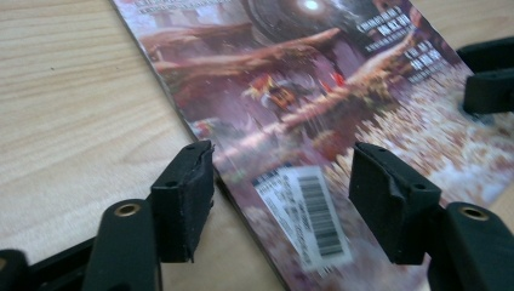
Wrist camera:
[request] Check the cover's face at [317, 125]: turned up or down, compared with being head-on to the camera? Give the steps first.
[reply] Normal (right, down, forward): [0.17, -0.47, -0.87]
Result: up
